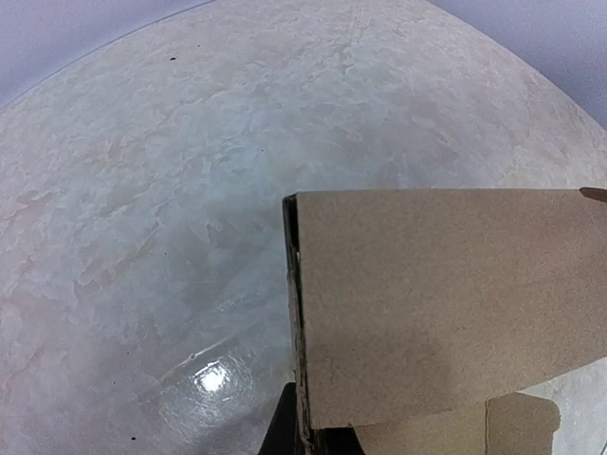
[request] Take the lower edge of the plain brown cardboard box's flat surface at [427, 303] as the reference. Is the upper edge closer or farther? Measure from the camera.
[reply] Farther
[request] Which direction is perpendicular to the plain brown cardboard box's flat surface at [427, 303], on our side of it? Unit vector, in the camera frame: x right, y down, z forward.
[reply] (0.06, -0.51, -0.86)
